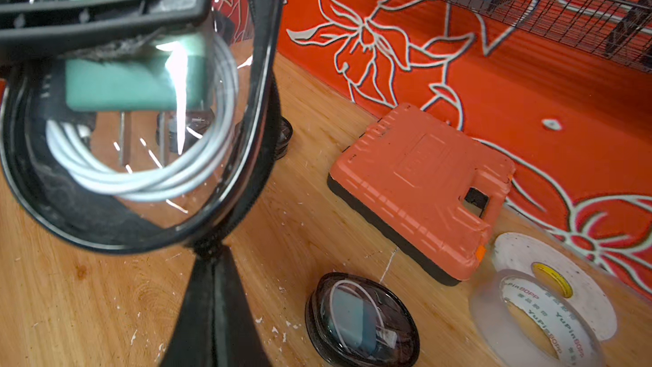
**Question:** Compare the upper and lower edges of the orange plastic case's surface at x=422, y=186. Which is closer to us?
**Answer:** lower

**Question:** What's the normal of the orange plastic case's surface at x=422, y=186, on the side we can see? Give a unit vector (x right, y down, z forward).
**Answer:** [0.33, -0.62, -0.71]

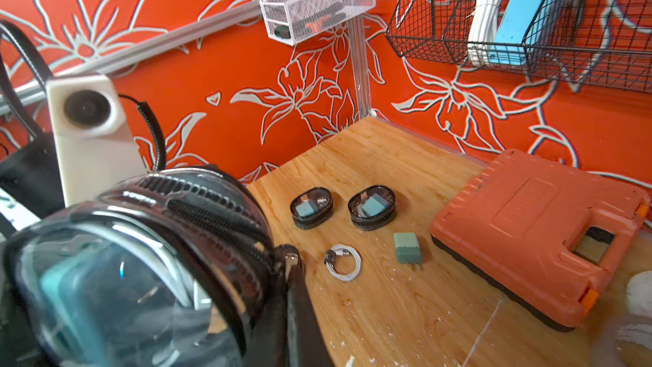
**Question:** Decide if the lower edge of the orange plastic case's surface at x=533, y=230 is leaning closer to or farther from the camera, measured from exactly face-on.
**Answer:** closer

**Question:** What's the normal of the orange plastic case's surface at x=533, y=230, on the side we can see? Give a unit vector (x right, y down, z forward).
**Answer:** [-0.18, -0.72, -0.67]

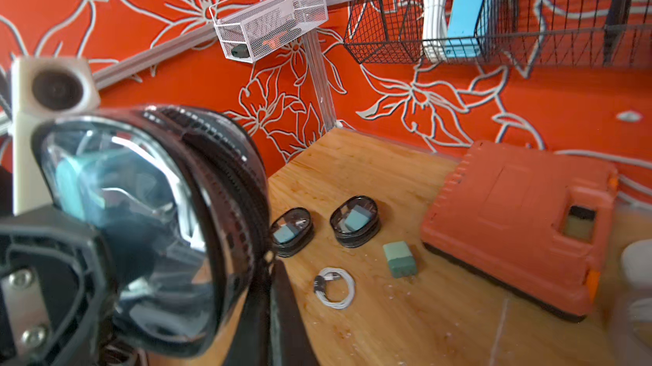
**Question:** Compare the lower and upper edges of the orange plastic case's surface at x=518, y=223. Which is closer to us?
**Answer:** lower

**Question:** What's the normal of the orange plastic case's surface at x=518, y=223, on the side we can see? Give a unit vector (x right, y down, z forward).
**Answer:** [-0.22, -0.74, -0.63]

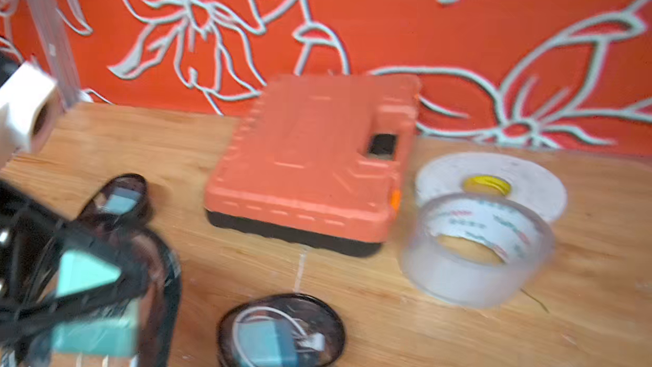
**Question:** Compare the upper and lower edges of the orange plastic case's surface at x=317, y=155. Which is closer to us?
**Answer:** lower

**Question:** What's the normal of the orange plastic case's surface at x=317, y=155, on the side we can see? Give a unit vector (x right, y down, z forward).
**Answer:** [0.12, -0.79, -0.60]

